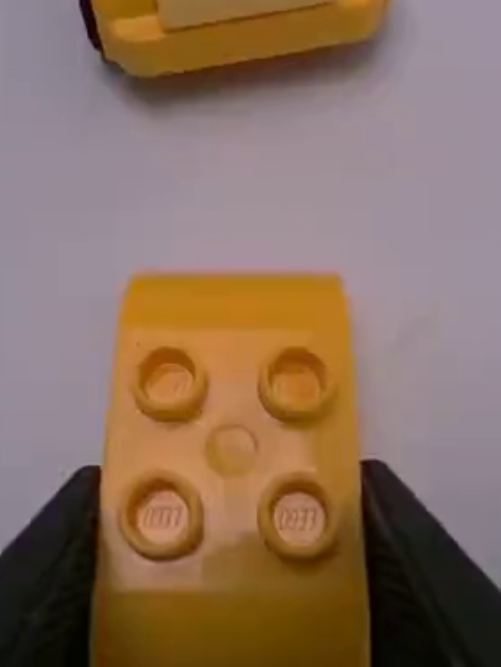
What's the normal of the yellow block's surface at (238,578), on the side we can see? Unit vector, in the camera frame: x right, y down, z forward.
[0.00, -0.27, -0.96]

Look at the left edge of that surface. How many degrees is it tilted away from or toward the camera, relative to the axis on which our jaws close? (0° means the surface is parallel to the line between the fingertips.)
1 degree away from the camera.

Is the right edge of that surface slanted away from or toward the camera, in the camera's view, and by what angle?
1 degree toward the camera.

